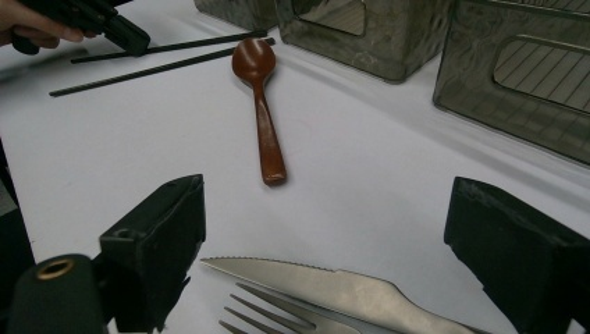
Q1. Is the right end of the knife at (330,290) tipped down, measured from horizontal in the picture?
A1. yep

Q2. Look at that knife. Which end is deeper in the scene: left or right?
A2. left

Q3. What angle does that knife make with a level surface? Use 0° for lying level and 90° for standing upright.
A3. 1°

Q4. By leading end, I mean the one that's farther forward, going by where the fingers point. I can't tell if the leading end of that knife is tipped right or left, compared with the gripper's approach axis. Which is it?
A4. left

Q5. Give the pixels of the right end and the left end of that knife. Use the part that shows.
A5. (483,332) and (203,255)

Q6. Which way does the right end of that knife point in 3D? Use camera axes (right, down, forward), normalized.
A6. (0.94, 0.14, -0.32)

